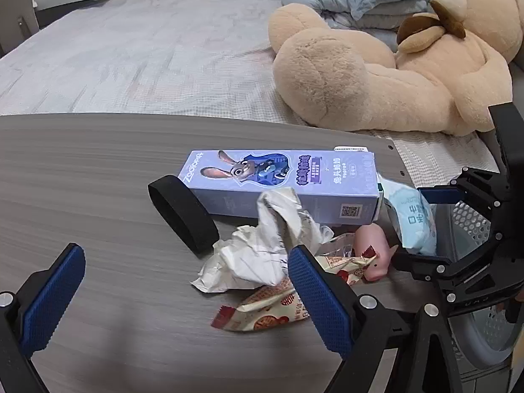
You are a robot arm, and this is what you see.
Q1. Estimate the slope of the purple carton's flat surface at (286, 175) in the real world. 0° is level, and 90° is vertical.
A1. 20°

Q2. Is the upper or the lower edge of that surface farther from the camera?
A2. the upper edge

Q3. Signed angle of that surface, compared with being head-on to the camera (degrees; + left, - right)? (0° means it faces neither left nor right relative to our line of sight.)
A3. 7

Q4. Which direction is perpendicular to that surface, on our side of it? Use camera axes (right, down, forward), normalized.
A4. [-0.15, -0.62, -0.77]

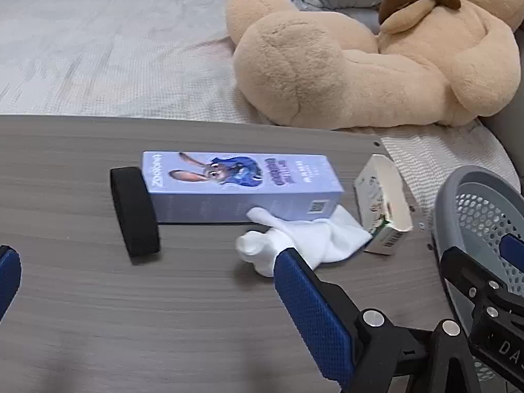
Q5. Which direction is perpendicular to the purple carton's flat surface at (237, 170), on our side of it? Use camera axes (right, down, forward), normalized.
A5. [0.25, -0.67, -0.70]

